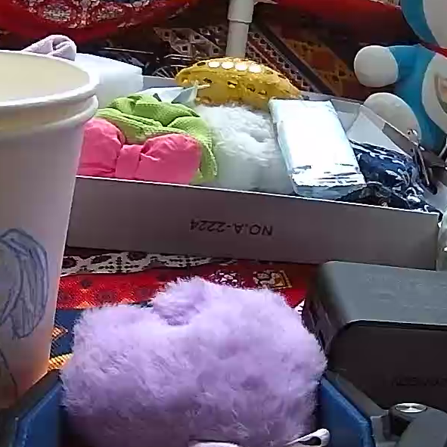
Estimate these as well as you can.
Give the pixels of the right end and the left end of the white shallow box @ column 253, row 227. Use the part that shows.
column 437, row 245 and column 69, row 212
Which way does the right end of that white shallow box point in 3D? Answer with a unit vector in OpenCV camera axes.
[0.98, 0.09, 0.18]
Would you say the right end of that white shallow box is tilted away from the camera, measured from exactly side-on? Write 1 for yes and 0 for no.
1
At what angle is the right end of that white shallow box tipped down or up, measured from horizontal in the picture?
5 deg down.
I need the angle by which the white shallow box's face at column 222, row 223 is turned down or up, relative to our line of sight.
29 deg down.
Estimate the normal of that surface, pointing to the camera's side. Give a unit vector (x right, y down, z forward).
[0.12, 0.48, -0.87]
